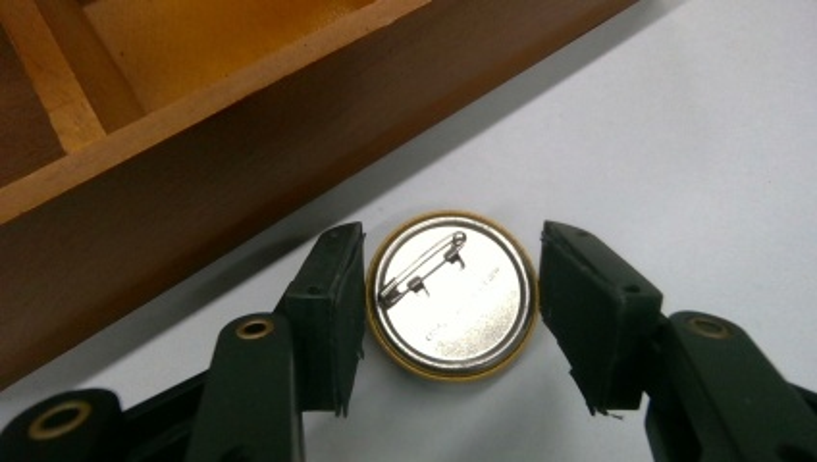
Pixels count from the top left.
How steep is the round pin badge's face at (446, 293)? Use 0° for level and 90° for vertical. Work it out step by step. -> Normal (right, down, forward): x=0.01, y=-0.28, z=-0.96
Up: x=0.01, y=-0.36, z=-0.93
Result: 5 deg.
